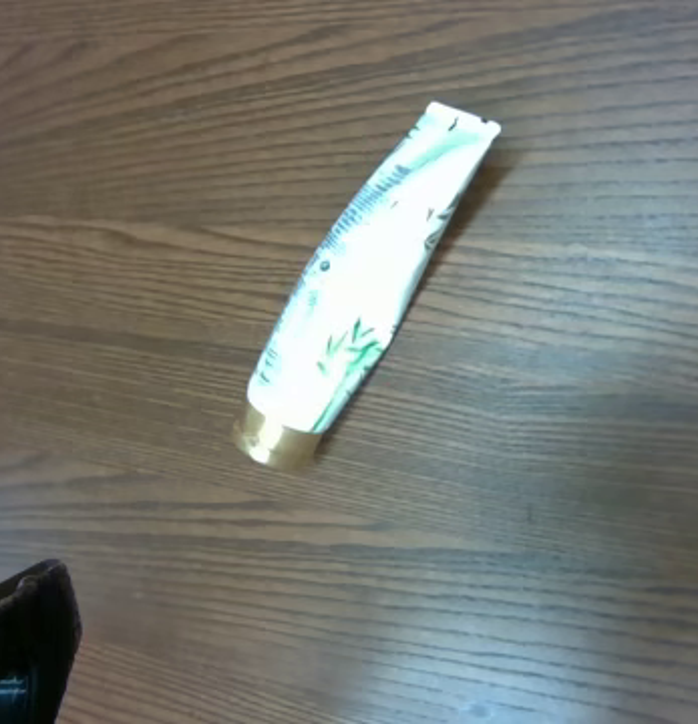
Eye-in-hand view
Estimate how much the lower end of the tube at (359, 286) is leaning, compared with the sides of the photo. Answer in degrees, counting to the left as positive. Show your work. Ends: lower (253, 458); upper (469, 106)
Result: 32
